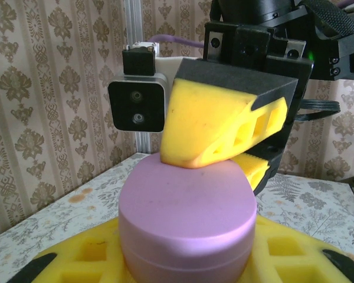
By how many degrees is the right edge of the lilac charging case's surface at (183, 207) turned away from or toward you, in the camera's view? away by 1°
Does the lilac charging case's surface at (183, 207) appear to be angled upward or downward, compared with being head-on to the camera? up
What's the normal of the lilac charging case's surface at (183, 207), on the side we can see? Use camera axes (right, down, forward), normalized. [0.00, -0.92, -0.39]
